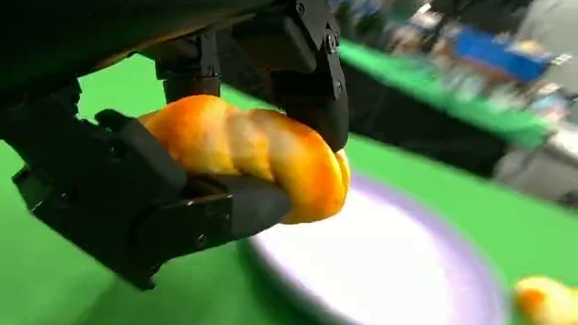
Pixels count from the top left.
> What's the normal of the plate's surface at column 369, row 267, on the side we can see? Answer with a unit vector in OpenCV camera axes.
[0.30, -0.87, -0.39]
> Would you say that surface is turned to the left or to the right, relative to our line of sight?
Right.
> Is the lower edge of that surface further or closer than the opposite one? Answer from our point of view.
Closer.
